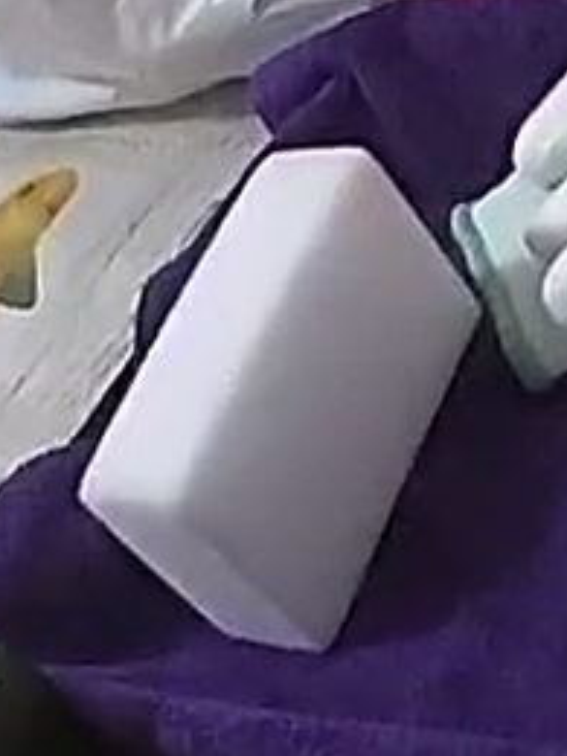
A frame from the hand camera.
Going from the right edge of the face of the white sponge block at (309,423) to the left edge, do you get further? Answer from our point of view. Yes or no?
no
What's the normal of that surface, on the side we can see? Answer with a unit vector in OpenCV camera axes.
(0.65, -0.02, -0.76)
